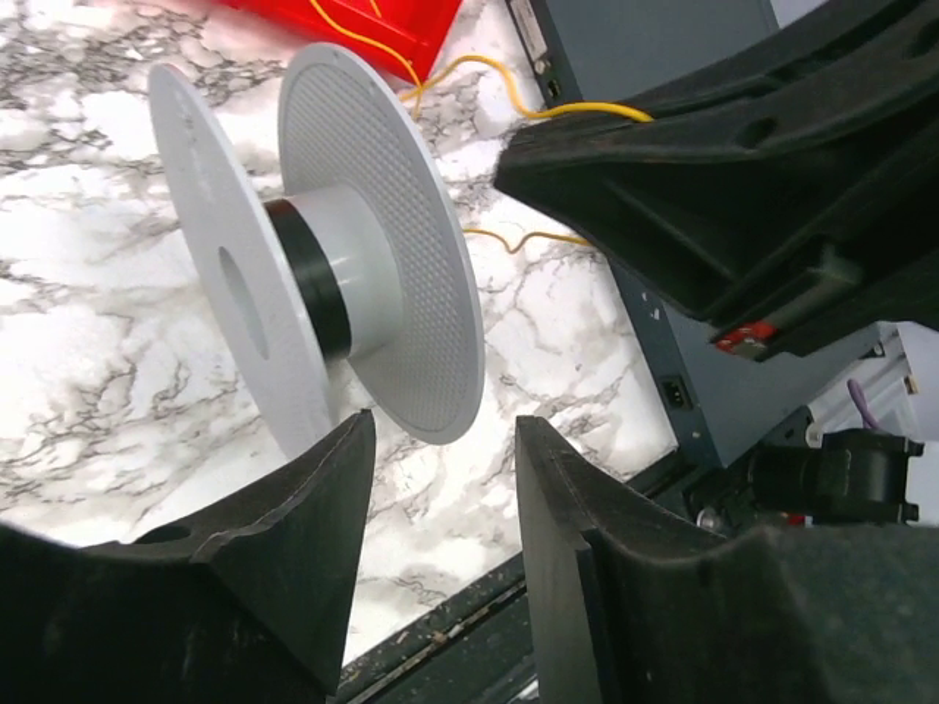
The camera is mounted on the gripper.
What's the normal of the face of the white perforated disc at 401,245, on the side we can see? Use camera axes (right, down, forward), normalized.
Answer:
(-0.81, 0.37, -0.46)
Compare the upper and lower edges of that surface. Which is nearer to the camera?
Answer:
the upper edge
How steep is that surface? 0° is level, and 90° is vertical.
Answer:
90°
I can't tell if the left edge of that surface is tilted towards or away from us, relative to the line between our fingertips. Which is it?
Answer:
away
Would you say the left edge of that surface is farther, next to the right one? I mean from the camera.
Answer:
yes
